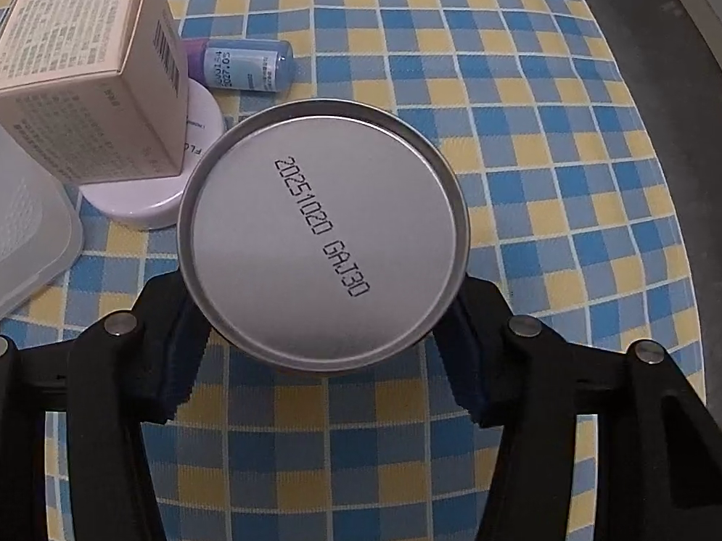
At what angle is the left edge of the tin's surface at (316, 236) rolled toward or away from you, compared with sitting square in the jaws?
Away by 1 degree.
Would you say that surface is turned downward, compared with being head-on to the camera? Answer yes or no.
No.
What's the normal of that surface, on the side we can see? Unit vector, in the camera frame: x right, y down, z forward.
[0.08, -0.08, -0.99]
